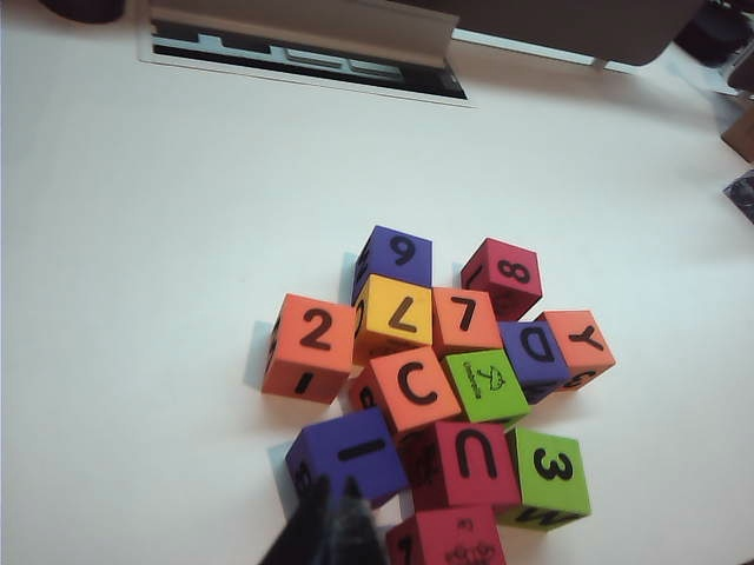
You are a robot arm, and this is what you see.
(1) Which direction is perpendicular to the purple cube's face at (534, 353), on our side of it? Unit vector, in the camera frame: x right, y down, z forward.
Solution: (0.34, -0.57, -0.75)
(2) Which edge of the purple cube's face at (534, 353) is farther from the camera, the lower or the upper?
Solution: Upper.
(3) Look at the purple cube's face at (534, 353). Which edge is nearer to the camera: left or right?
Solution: Left.
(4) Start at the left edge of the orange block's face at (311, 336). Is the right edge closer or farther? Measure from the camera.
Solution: Farther.
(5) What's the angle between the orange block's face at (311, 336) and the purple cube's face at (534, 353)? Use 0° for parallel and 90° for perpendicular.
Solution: 1°.
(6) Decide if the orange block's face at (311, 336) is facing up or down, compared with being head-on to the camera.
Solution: Up.
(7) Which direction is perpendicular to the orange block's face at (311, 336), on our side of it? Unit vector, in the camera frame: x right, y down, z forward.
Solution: (0.32, -0.57, -0.75)
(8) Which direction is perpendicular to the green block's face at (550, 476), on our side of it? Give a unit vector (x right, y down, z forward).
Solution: (0.35, -0.56, -0.75)
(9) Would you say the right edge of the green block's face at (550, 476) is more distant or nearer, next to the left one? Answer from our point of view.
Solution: More distant.
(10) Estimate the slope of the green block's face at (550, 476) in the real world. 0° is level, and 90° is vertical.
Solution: 1°.
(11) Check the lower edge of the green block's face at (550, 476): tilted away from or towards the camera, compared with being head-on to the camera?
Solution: Towards.
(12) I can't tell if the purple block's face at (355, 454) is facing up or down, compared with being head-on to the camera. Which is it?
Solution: Up.
